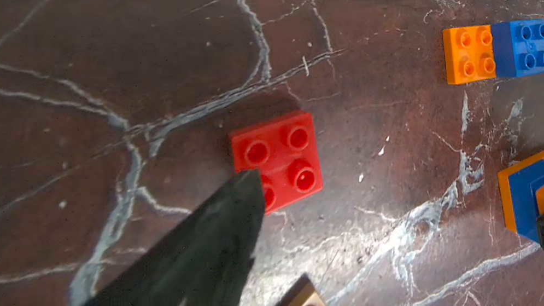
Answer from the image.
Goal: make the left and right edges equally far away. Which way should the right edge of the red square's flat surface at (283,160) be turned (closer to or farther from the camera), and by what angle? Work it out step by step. Normal (right, down, forward): [0.18, 0.14, -0.97]
Result: Turn it closer to the camera by 12°
